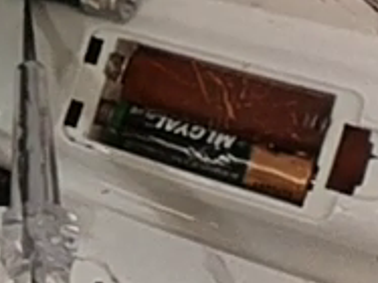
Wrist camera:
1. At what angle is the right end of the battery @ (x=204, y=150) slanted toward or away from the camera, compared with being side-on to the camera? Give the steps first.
Ends: right (x=311, y=183); left (x=97, y=116)
Axis, left to right (right, down, forward): [0.92, 0.30, -0.24]
Result: 13 degrees toward the camera
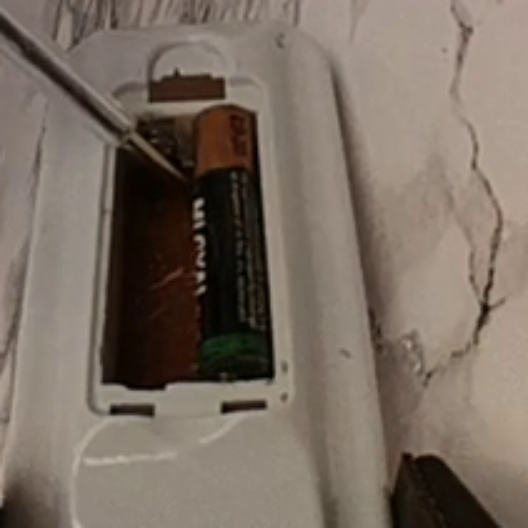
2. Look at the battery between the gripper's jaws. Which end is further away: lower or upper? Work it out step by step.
Ends: lower (x=236, y=380); upper (x=222, y=105)
Axis, upper to lower (right, down, forward): [0.07, 0.85, -0.53]
Result: the upper end
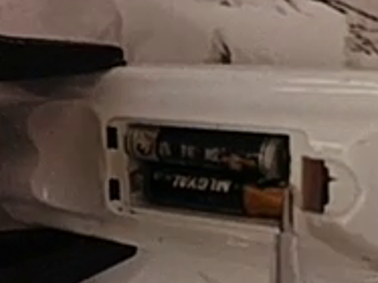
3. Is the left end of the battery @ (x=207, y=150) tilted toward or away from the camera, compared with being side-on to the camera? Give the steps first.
Ends: left (x=125, y=139); right (x=290, y=161)
Axis, right to left (right, down, forward): [-0.86, -0.11, 0.49]
Result: away from the camera
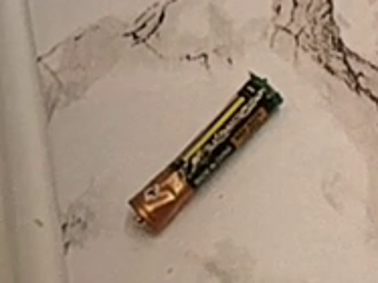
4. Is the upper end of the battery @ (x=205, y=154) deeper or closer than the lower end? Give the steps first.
Ends: upper (x=268, y=84); lower (x=139, y=222)
Axis, lower to upper (right, down, forward): [0.68, -0.72, 0.14]
Result: deeper
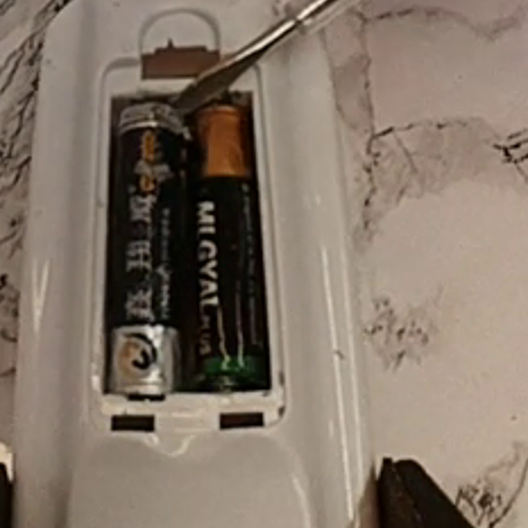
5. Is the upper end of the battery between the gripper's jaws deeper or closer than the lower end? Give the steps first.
Ends: upper (x=221, y=104); lower (x=235, y=390)
Axis, lower to upper (right, down, forward): [-0.07, -0.93, 0.36]
Result: deeper
